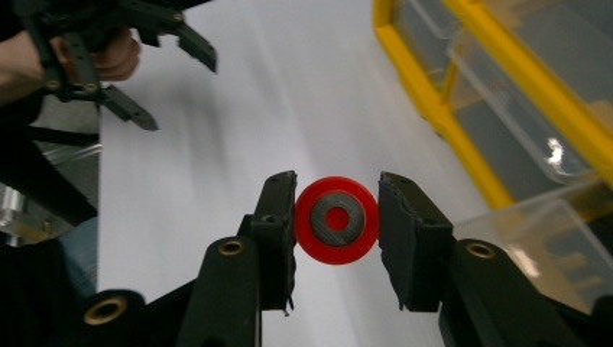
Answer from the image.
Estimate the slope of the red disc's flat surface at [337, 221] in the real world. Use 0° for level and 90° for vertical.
23°.
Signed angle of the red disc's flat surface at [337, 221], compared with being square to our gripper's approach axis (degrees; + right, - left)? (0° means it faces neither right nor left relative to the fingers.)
0
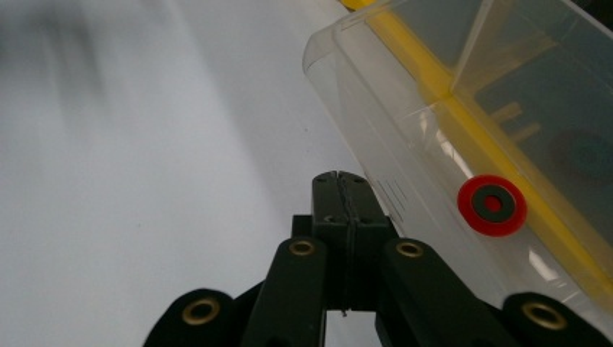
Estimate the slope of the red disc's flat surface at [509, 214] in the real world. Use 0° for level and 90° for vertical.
16°.
